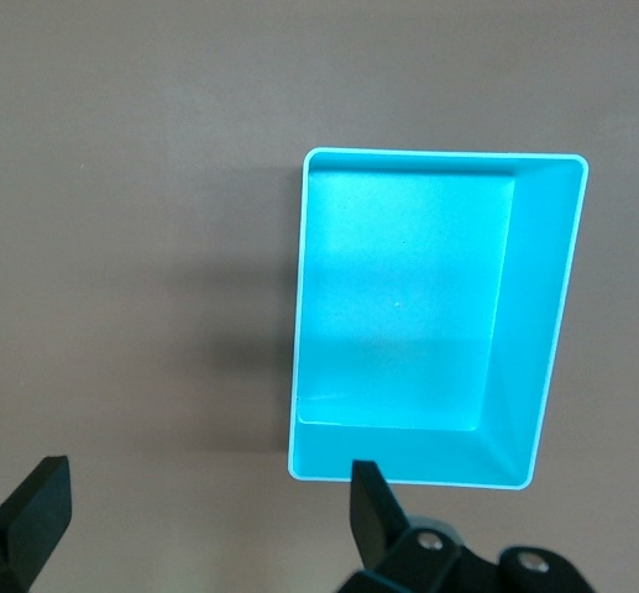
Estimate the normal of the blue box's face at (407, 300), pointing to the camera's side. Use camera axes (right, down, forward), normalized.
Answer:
[0.09, 0.21, -0.97]
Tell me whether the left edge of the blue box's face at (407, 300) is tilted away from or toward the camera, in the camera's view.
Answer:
toward
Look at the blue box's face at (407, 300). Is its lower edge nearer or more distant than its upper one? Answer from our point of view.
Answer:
more distant
